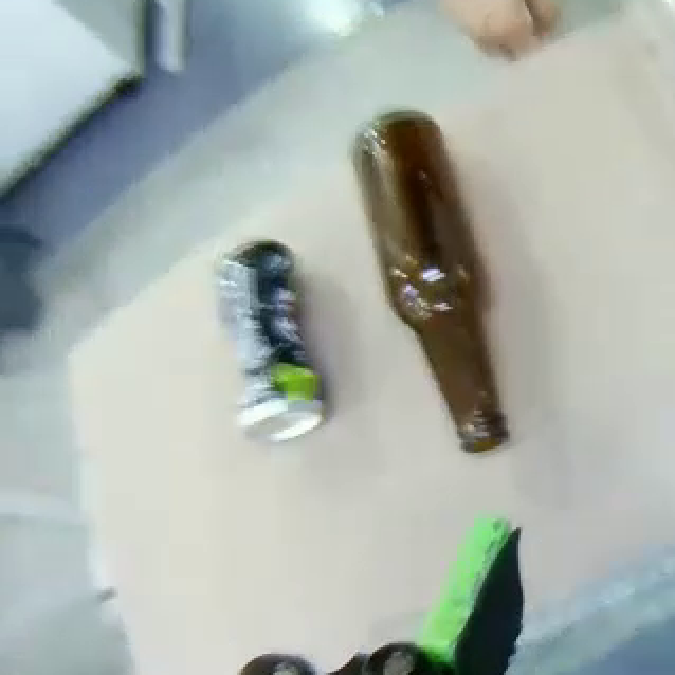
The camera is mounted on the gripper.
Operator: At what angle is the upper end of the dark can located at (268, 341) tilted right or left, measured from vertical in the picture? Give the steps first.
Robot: Ends: upper (250, 242); lower (291, 439)
Result: 12 degrees left
